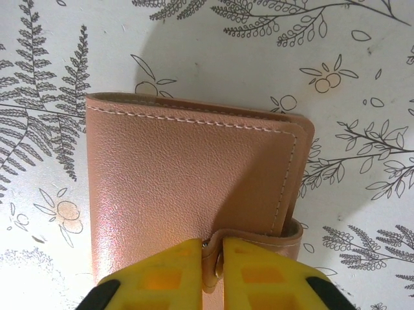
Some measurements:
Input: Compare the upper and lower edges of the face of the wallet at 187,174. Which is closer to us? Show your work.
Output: Normal (right, down, forward): [-0.06, 0.32, -0.94]
Result: upper
